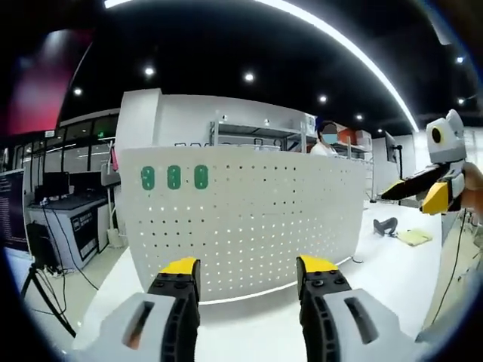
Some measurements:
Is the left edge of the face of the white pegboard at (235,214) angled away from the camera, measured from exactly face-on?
no
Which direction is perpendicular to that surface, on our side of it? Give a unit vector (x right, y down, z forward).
(0.29, 0.05, -0.96)
